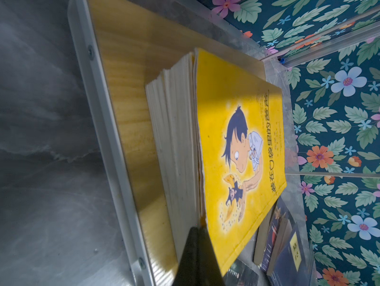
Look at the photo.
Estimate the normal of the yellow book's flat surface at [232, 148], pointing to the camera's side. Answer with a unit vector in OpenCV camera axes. [0.73, 0.02, -0.68]
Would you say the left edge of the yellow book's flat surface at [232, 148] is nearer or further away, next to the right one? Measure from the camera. nearer
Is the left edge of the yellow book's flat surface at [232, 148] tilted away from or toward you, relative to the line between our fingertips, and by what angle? toward by 50 deg
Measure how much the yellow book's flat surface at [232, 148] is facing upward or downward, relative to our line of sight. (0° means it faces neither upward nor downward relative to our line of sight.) down by 5 deg
